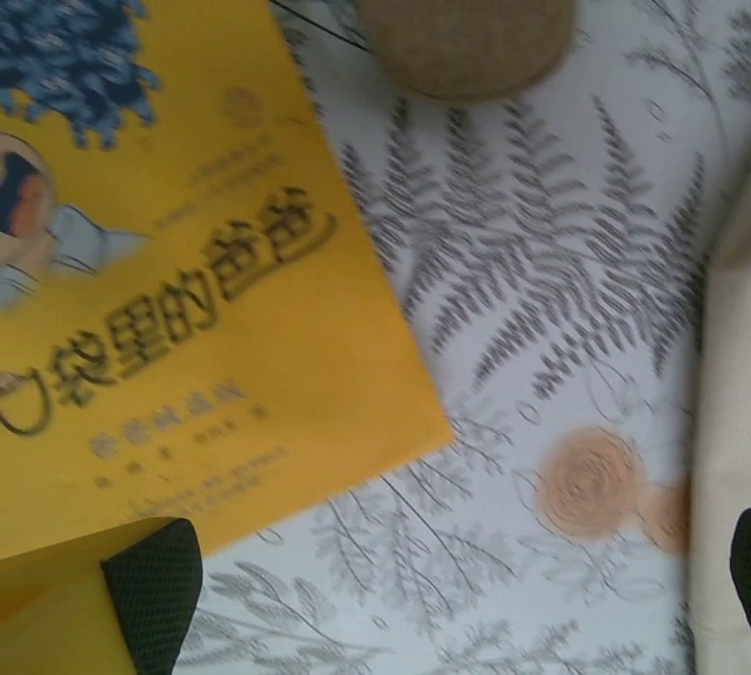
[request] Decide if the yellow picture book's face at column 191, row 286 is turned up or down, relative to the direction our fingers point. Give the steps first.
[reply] Normal (right, down, forward): x=0.06, y=0.12, z=-0.99
Fingers: x=0.13, y=-0.43, z=0.89
Result: up
